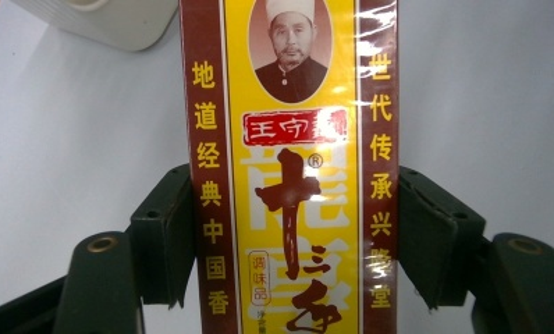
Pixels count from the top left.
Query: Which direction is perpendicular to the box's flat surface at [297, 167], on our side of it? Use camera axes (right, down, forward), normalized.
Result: x=0.05, y=0.09, z=-0.99
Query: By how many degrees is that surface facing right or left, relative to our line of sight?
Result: 7 degrees right.
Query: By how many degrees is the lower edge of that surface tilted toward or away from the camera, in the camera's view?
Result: 5 degrees away.
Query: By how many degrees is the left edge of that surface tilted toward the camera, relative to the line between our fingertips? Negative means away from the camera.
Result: 0
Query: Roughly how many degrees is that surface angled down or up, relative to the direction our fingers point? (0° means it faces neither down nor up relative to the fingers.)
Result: 12 degrees up.
